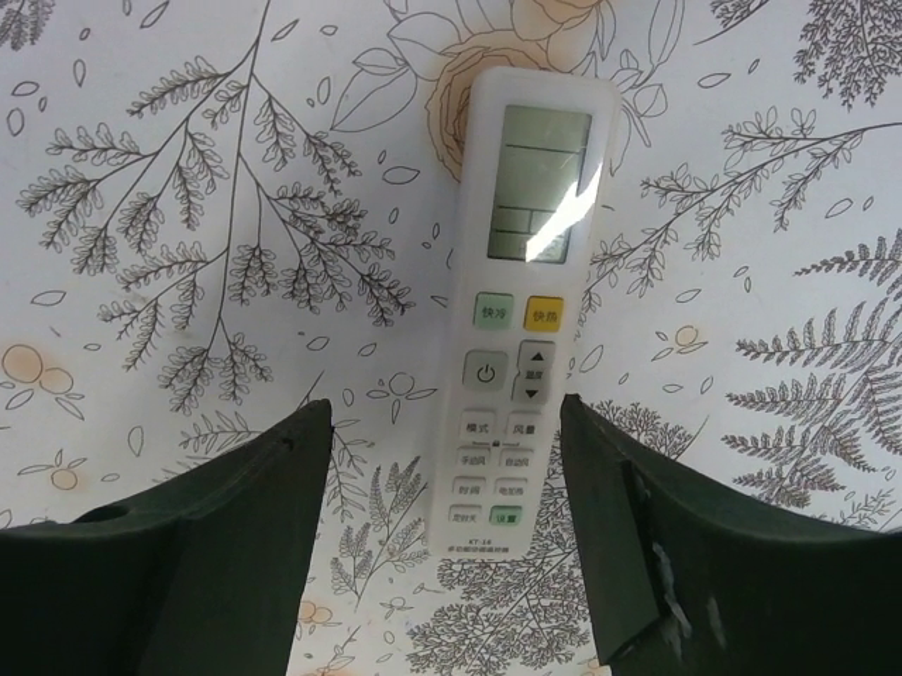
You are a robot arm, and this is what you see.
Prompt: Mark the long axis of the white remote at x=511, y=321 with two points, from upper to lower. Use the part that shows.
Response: x=543, y=71 and x=479, y=562

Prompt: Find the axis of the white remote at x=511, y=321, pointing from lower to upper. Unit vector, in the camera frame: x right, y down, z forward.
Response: [0.08, -0.91, -0.40]

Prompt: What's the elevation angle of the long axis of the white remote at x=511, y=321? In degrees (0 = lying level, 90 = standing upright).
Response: 1 degree.

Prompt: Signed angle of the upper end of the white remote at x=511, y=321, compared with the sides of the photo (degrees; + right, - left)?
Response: 7

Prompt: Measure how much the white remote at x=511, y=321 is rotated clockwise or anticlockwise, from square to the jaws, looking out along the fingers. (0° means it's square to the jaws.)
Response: 5 degrees clockwise.

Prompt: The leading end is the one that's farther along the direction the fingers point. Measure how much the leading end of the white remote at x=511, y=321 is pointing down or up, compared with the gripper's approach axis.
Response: 64 degrees up.

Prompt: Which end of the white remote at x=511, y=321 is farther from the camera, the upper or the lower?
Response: Lower.

